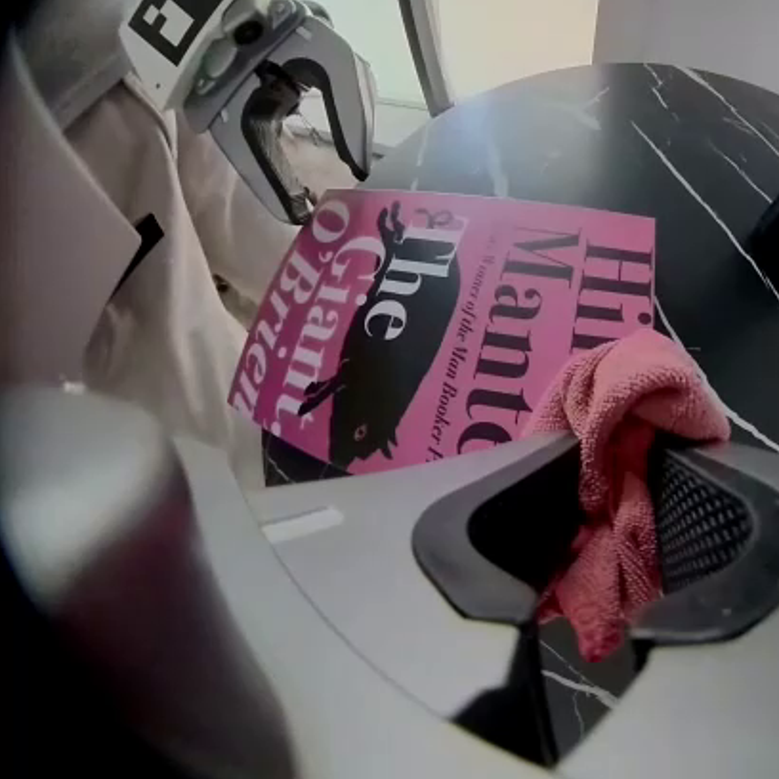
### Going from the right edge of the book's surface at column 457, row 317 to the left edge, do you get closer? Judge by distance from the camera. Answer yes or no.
no

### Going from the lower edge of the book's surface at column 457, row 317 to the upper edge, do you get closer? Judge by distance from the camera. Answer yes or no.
no

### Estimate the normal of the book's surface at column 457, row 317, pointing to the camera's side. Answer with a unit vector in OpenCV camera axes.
x=-0.54, y=-0.16, z=-0.83

